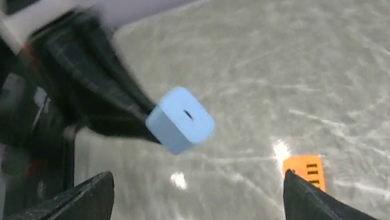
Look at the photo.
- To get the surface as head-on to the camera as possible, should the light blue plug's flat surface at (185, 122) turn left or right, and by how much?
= Turn it 16° left
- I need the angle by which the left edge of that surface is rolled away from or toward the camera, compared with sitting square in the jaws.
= 20° toward the camera
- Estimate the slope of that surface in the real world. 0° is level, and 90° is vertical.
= 37°
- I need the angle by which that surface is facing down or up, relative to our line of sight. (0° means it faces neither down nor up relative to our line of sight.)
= 17° up
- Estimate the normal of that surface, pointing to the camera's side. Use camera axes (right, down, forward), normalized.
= (0.29, -0.32, -0.90)
